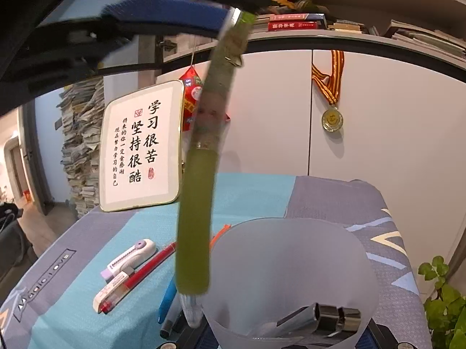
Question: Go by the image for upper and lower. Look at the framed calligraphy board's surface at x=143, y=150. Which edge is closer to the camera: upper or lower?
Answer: Lower.

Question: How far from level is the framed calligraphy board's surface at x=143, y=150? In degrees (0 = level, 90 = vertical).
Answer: 64 degrees.

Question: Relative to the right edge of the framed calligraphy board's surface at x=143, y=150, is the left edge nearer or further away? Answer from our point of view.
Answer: Further away.

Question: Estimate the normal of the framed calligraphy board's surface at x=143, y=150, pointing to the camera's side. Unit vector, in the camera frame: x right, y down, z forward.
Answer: [-0.14, -0.12, -0.98]

